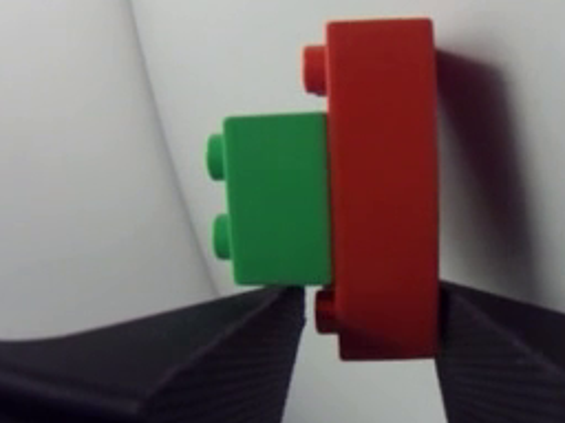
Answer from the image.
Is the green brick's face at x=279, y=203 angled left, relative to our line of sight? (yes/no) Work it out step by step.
Normal (right, down, forward): [-0.17, 0.22, -0.96]
Result: yes
